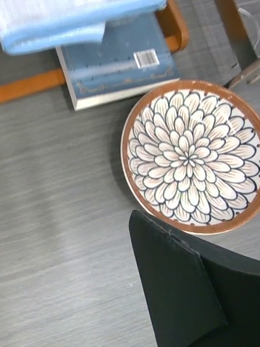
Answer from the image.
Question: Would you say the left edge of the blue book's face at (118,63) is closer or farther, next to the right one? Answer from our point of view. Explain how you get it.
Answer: Normal (right, down, forward): [0.33, -0.22, -0.92]
Result: Closer

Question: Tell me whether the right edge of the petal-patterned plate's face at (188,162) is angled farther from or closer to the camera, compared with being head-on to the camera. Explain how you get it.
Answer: Normal (right, down, forward): [0.30, -0.20, -0.93]
Result: Farther

